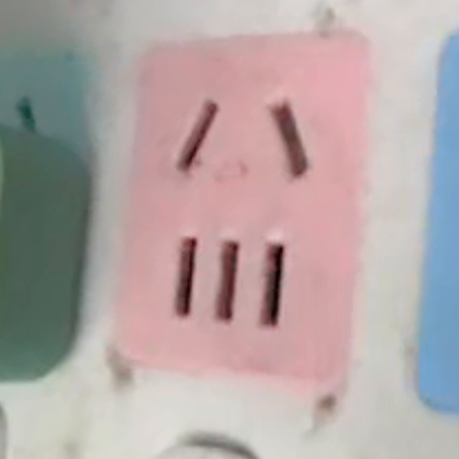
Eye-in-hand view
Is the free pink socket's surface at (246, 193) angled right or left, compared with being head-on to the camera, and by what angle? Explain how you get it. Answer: Normal (right, down, forward): [-0.69, -0.08, -0.72]
Result: 43 degrees left.
